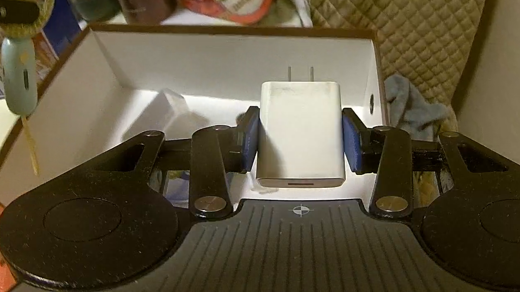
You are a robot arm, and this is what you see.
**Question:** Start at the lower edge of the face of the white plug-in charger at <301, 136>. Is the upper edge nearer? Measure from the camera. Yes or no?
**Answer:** No

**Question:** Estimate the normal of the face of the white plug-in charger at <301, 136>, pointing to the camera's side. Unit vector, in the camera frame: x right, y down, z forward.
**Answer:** [-0.15, -0.25, -0.96]

